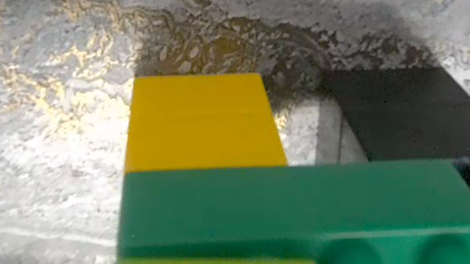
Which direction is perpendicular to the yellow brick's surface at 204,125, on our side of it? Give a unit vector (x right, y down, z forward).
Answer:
(-0.01, -0.86, -0.51)
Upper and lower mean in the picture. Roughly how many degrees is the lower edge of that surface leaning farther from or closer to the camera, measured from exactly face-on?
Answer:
closer to the camera by 60 deg
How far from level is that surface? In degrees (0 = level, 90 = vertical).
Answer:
90 deg
